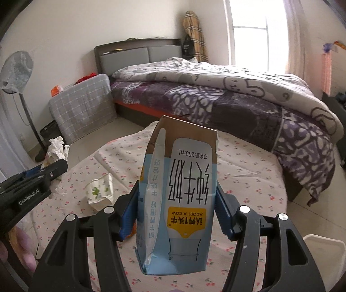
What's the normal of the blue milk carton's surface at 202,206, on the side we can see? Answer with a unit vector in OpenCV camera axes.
[0.16, -0.32, -0.93]
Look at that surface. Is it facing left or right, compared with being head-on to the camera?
Right
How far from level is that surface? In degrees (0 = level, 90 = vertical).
37 deg
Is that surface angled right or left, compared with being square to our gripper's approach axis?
Right
